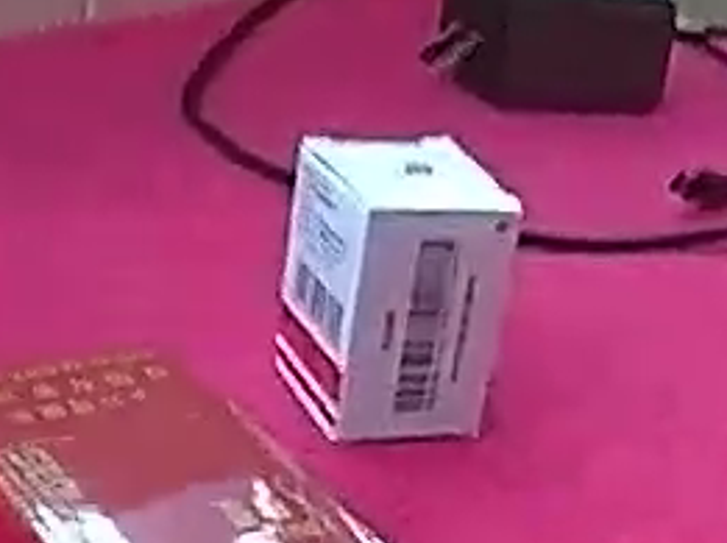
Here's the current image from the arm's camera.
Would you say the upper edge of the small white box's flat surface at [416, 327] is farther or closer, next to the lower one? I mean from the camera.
closer
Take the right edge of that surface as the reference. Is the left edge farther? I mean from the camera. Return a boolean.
false
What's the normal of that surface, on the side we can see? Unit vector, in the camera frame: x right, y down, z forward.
x=0.43, y=0.39, z=-0.81
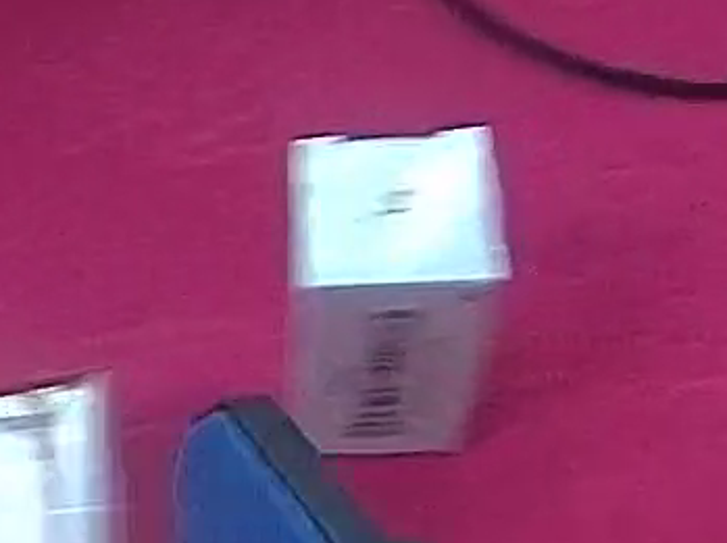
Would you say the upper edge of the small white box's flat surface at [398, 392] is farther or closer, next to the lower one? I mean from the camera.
closer
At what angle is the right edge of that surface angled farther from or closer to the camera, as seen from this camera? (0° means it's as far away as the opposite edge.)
8 deg farther
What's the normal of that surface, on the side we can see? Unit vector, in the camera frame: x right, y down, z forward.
x=0.08, y=0.75, z=-0.65
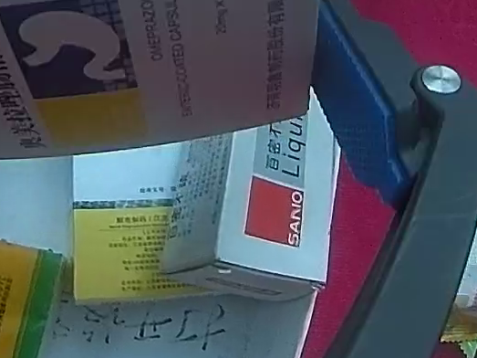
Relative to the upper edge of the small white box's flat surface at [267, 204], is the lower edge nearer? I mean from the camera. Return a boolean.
true
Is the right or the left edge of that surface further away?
right
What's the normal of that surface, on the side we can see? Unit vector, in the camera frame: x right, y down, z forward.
x=0.59, y=-0.28, z=-0.75
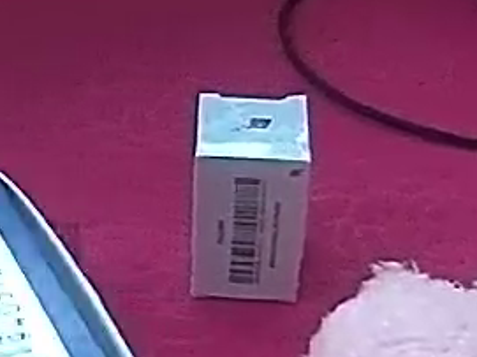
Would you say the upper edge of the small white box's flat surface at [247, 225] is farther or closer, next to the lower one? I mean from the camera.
closer
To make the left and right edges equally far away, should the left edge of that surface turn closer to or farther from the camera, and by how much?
turn it 1 deg closer to the camera
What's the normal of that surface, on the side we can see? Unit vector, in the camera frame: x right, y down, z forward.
x=-0.02, y=0.54, z=-0.84
